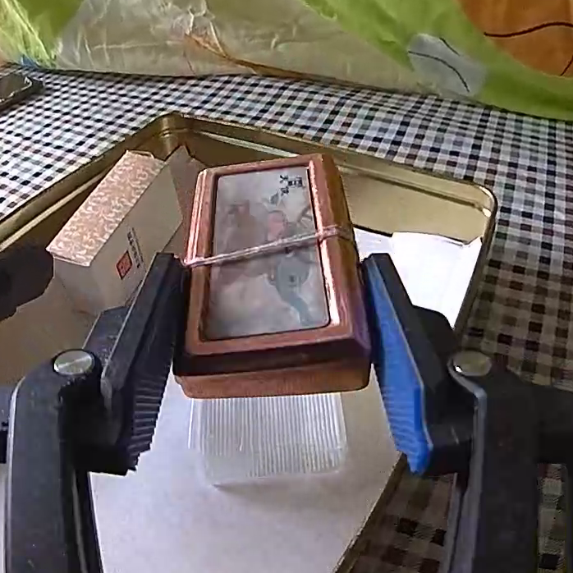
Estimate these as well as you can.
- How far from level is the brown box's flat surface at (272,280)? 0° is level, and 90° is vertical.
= 7 deg.
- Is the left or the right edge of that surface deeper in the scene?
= Left.
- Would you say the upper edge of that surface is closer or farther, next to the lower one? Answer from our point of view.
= Farther.
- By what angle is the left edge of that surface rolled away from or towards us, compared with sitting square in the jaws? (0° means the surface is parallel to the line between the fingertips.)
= 10 deg away.
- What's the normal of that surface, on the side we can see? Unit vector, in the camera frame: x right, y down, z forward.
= [-0.14, -0.65, -0.75]
